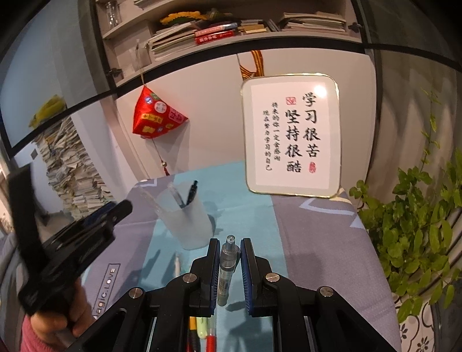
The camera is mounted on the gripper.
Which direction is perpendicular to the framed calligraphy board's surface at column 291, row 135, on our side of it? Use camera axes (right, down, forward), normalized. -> x=-0.40, y=0.17, z=-0.90
